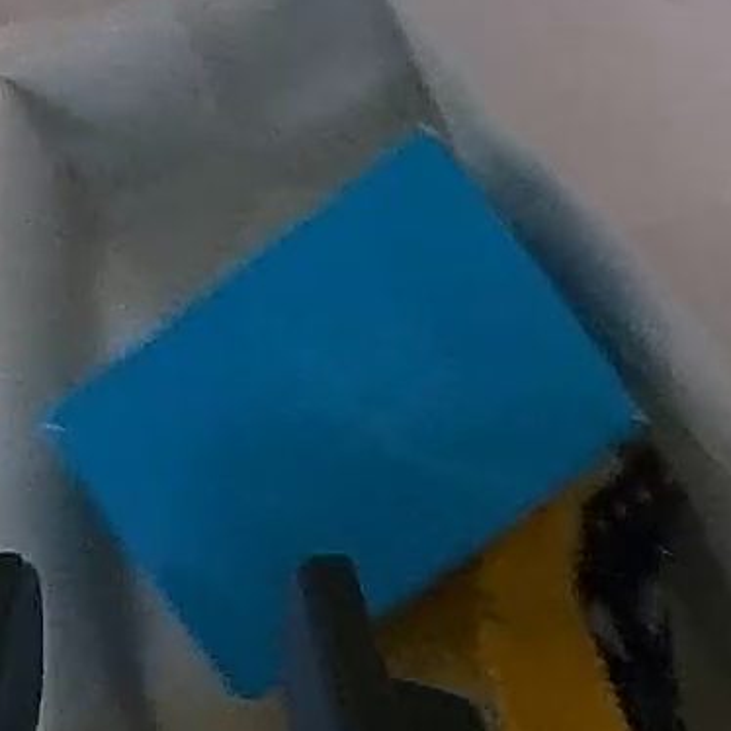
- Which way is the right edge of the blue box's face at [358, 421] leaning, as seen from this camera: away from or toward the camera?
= Toward.
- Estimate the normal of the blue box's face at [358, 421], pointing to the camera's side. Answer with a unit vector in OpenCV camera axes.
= (-0.18, -0.07, -0.98)
